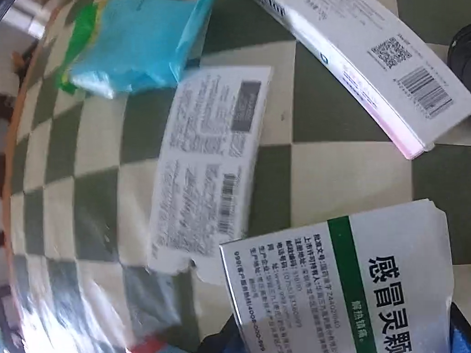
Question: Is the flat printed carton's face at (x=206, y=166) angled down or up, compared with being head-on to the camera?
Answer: up

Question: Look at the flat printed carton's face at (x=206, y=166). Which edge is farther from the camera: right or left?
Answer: left

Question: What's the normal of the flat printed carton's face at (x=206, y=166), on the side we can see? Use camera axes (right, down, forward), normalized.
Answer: [-0.39, -0.12, -0.91]

